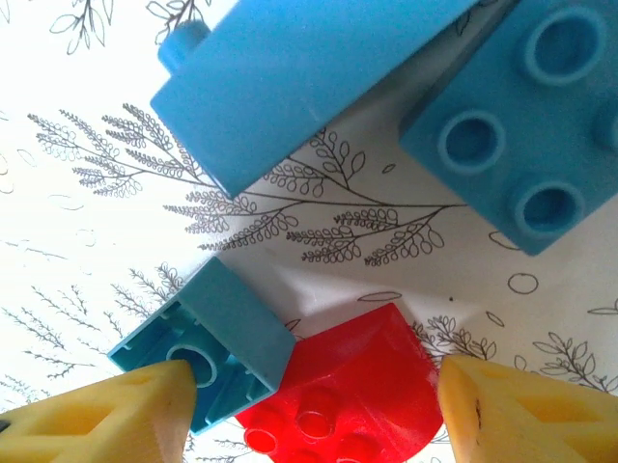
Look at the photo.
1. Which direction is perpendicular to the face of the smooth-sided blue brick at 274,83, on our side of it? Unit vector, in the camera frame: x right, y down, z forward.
[-0.21, 0.40, -0.89]
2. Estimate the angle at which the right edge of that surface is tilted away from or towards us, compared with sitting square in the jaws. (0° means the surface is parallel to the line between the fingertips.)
towards by 12°
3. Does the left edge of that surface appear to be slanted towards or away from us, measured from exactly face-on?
away
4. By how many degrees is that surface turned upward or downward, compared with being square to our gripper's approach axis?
up by 1°
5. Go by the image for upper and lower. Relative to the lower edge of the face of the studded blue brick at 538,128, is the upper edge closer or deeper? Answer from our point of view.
closer
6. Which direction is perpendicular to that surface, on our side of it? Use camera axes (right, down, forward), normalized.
[-0.18, 0.39, -0.90]
